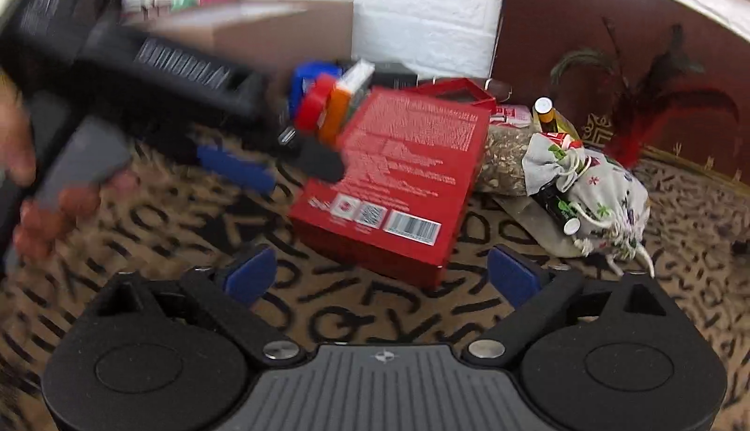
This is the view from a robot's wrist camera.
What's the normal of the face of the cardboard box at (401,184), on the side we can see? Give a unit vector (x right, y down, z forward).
[-0.10, -0.52, -0.85]

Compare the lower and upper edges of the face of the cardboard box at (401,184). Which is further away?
Upper

